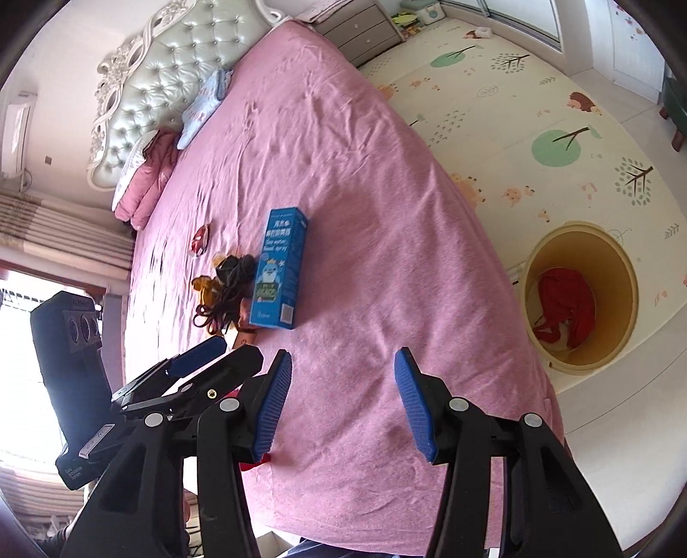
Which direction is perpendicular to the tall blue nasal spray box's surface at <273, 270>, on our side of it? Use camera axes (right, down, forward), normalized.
[-0.27, -0.29, -0.92]
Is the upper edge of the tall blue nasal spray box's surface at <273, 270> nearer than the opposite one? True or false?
False.
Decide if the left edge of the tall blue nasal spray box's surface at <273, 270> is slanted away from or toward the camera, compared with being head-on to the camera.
Away.
